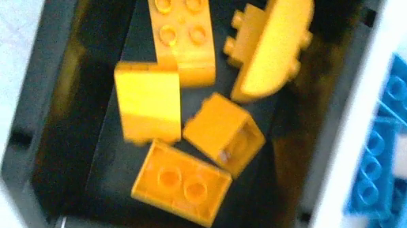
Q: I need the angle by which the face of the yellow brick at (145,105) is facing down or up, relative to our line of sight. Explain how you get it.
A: Normal (right, down, forward): x=0.02, y=0.31, z=-0.95
Result: 17° down.
